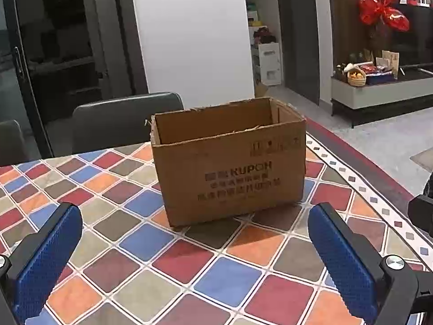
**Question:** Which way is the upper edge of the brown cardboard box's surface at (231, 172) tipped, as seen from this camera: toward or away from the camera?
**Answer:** toward

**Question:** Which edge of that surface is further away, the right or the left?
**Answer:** right

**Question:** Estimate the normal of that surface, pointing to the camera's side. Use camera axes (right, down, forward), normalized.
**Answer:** (0.18, 0.46, -0.87)

